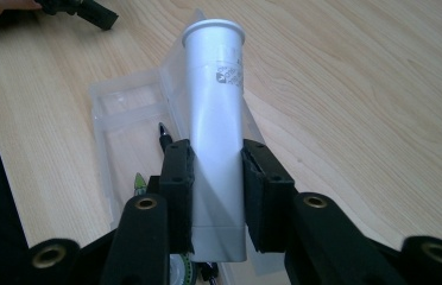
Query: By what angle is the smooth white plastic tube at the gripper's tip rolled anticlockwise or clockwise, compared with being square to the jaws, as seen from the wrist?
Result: 0 degrees
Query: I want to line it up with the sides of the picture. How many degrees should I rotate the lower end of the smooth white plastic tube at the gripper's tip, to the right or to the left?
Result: 0 degrees
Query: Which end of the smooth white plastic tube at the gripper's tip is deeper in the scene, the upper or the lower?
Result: Upper
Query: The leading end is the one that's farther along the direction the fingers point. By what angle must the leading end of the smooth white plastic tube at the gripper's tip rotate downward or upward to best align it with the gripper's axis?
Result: Turn it down by 64 degrees
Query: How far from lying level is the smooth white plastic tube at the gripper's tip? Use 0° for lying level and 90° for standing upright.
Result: 17 degrees
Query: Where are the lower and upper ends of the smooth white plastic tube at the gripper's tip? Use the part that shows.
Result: (217, 261) and (216, 19)
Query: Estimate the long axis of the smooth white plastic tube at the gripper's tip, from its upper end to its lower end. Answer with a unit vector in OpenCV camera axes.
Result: [0.01, 0.99, -0.15]
